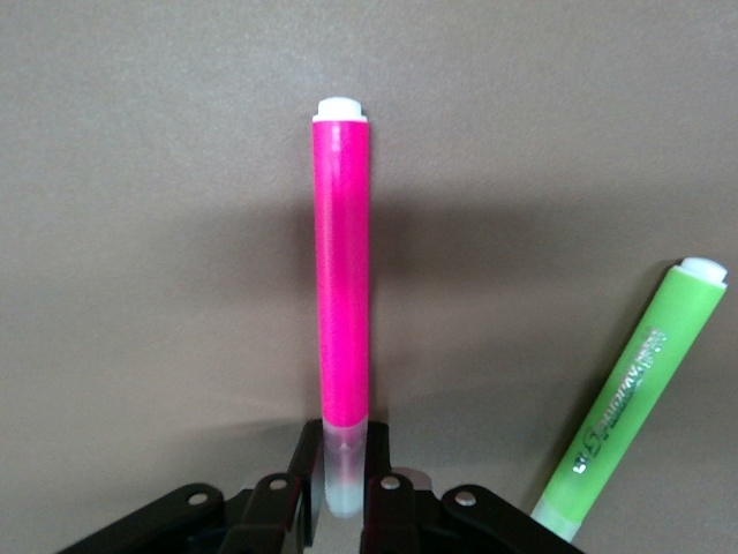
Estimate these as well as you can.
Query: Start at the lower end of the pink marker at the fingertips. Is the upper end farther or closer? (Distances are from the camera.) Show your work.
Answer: Ends: upper column 338, row 97; lower column 346, row 516
Axis, lower to upper (right, down, forward): [0.00, -0.97, -0.26]
Result: closer
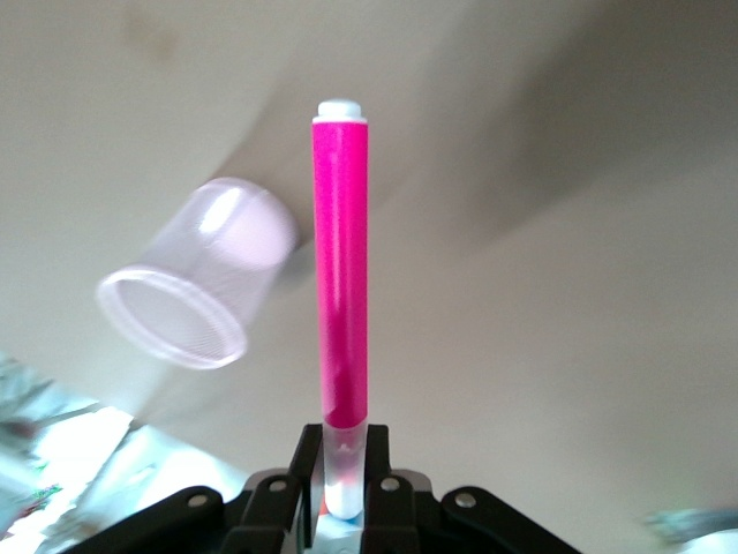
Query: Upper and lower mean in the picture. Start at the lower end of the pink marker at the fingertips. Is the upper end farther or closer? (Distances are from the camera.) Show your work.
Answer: Ends: upper column 339, row 99; lower column 345, row 518
Axis, lower to upper (right, down, forward): [0.01, -0.91, -0.41]
Result: closer
